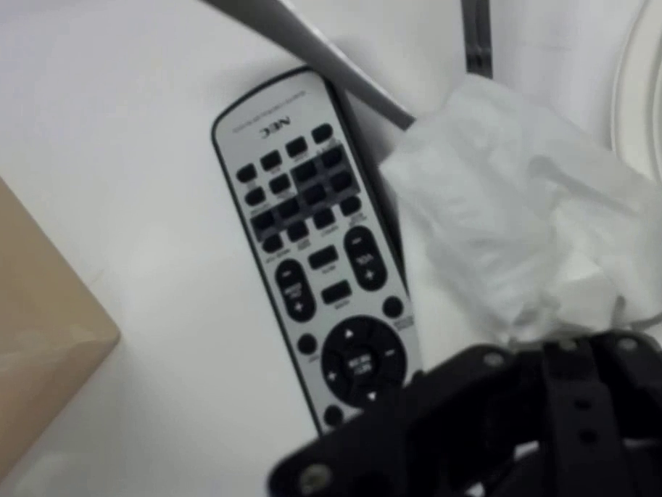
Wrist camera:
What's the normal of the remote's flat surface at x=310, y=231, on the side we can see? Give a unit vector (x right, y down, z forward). [-0.47, -0.08, -0.88]
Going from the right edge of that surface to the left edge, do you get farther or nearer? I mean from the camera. Farther.
